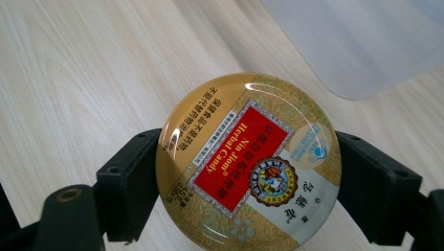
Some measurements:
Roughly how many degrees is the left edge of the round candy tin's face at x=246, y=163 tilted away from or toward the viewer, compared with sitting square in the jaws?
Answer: away by 1 degree
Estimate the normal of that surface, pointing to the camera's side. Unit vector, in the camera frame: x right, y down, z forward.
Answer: [0.00, -0.13, -0.99]
